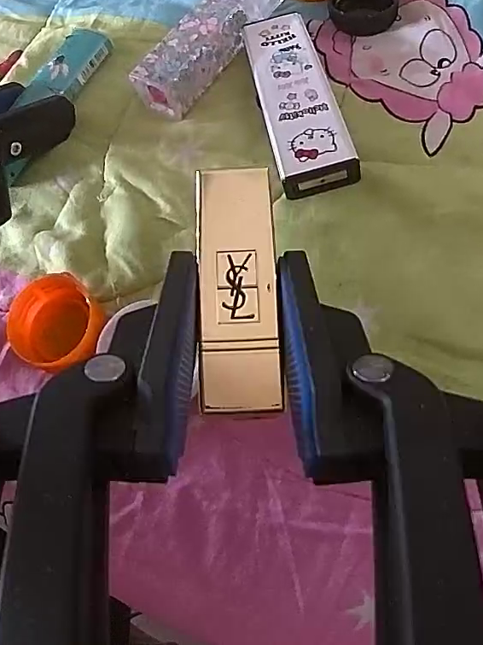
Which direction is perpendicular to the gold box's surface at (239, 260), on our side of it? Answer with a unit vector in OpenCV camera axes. (-0.08, -0.30, -0.95)
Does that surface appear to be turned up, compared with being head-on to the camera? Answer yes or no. yes
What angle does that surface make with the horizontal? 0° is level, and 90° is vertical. 7 deg
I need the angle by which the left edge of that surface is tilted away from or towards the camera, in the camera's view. 5 deg away from the camera
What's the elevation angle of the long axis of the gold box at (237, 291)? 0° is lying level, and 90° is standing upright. 2 deg
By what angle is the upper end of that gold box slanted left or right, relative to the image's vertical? 1 deg left
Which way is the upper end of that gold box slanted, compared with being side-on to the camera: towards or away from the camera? away from the camera
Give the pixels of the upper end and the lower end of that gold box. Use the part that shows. (236, 168) and (238, 413)
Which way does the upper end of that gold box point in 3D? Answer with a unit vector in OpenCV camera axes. (-0.01, -0.96, 0.27)
